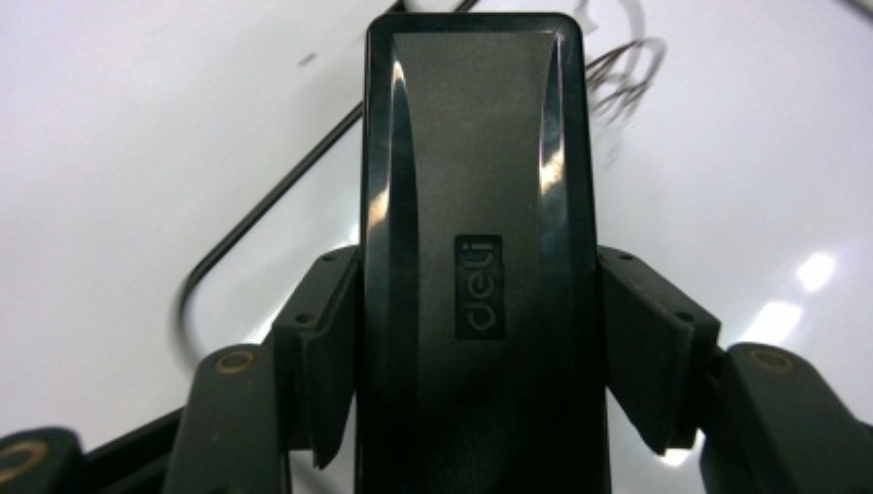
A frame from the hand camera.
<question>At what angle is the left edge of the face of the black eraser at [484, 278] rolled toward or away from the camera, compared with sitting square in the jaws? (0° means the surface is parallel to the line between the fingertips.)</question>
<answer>1 degree away from the camera.</answer>
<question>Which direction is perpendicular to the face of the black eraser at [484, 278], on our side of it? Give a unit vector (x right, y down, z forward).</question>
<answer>(-0.02, -0.16, -0.99)</answer>
